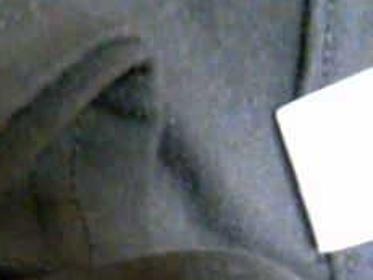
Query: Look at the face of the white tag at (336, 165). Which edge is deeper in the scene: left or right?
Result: the right edge
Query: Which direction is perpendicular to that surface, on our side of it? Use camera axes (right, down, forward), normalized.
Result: (0.46, -0.04, -0.88)
